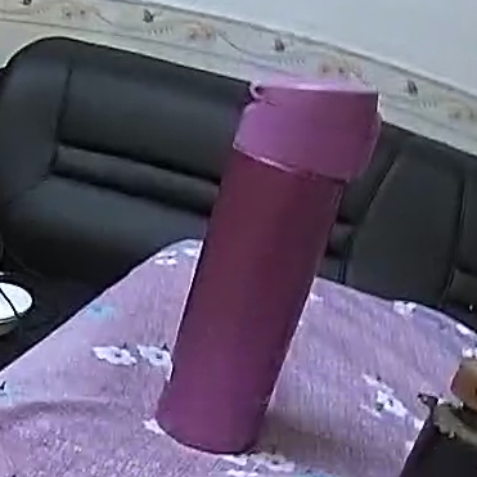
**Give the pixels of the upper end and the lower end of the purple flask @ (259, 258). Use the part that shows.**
(319, 71) and (200, 449)

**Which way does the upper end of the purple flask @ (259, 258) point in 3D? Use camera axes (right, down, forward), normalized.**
[0.27, -0.92, -0.28]

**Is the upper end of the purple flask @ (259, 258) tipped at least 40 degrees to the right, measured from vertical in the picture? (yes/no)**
no

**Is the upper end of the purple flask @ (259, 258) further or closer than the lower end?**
closer

